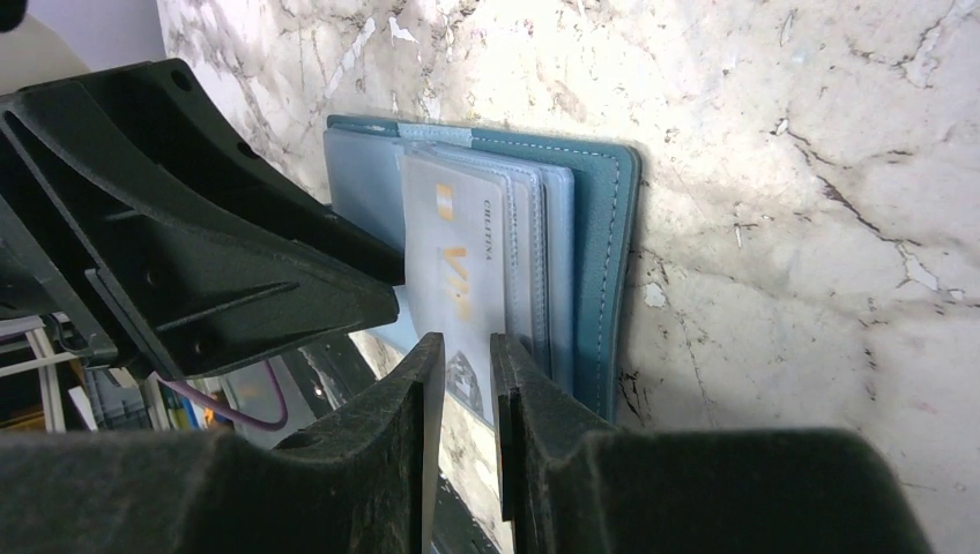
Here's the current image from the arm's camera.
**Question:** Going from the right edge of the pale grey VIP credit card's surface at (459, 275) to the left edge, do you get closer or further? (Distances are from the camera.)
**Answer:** Further.

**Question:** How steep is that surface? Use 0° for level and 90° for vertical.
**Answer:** 3 degrees.

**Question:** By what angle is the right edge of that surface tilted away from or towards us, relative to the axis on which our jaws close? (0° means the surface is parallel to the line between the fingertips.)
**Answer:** Towards by 50 degrees.

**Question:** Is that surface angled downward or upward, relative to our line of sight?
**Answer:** Down.

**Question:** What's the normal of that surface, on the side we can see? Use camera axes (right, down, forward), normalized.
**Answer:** [-0.77, 0.28, -0.58]

